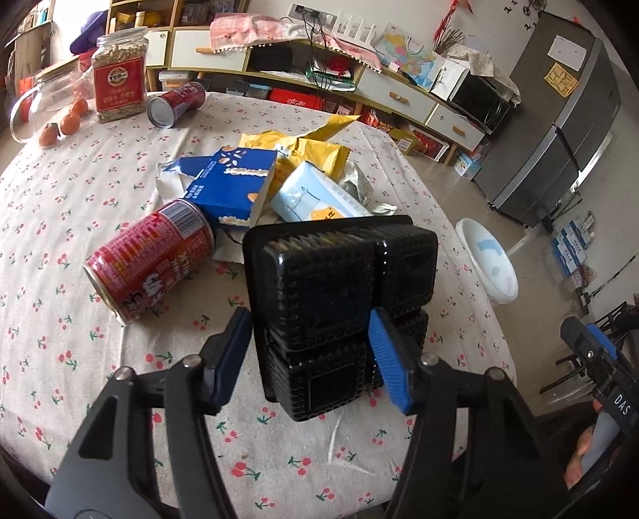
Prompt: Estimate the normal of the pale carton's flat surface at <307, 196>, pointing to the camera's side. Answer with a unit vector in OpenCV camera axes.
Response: x=-0.23, y=0.22, z=-0.95

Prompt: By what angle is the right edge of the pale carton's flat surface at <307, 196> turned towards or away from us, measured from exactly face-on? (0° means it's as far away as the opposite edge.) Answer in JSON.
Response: {"direction": "towards", "degrees": 16}

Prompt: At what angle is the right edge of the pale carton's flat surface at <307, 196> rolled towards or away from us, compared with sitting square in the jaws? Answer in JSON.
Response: {"direction": "towards", "degrees": 16}

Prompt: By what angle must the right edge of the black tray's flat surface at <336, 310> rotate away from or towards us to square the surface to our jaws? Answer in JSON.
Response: {"turn": "towards", "degrees": 24}

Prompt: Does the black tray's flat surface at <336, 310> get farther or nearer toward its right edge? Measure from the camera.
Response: farther

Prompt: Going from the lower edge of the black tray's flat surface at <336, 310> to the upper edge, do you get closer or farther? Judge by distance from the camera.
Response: closer

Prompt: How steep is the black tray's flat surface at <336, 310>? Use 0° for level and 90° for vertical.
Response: 42°

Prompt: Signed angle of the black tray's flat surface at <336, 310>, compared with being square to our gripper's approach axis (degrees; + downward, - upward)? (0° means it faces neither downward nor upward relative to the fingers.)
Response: -7

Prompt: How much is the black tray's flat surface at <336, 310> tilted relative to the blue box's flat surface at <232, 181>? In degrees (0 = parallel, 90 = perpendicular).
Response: 49°

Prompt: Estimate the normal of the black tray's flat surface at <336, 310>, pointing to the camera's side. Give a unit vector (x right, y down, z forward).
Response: x=0.45, y=0.16, z=-0.88

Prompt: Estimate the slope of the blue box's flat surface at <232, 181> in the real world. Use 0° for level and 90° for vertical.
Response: 12°

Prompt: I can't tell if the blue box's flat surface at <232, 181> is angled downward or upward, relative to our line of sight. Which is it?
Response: up

